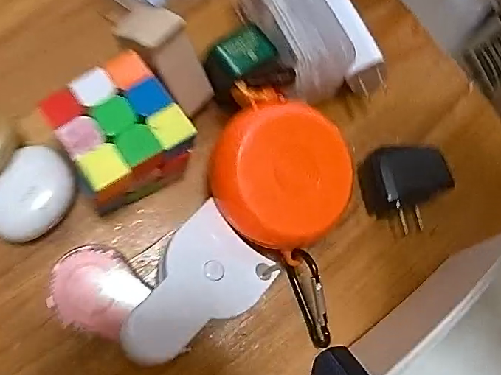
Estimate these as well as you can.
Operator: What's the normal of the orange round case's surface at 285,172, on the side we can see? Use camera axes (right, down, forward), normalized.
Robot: [0.28, -0.08, -0.96]
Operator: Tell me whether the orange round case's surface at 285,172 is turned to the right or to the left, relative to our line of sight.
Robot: right
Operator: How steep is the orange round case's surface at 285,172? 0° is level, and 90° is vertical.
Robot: 12°
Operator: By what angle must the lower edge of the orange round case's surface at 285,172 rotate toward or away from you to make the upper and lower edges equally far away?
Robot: turn it 7° away from me
